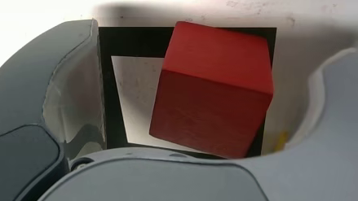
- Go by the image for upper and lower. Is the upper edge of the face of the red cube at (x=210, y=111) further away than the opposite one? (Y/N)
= N
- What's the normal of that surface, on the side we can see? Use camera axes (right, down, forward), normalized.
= [-0.17, 0.63, -0.76]
